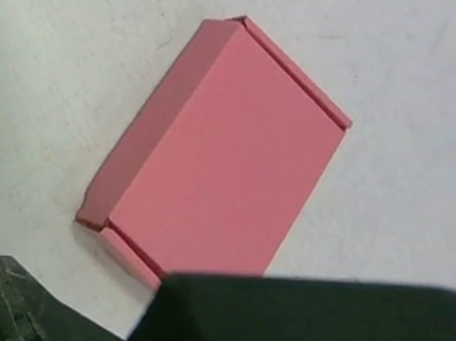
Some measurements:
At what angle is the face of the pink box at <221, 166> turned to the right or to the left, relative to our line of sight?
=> right by 41°
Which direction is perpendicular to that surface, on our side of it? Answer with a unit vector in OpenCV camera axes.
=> x=0.65, y=0.12, z=-0.75
